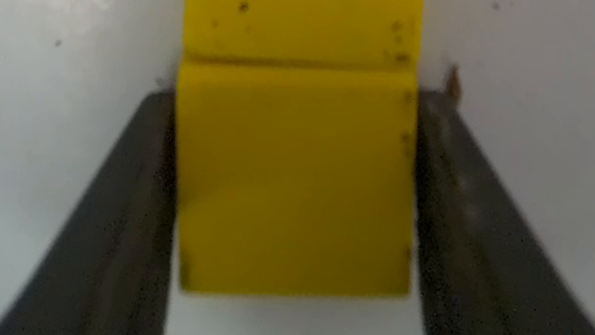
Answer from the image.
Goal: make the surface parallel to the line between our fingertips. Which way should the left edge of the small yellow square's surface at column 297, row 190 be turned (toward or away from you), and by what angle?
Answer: turn it 1 deg away from me
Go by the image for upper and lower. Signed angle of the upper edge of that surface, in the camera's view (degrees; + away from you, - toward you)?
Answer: -36
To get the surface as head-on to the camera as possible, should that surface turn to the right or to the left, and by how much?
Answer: turn it 1 deg left
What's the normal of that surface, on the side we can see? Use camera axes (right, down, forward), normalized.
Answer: [0.02, 0.57, -0.82]
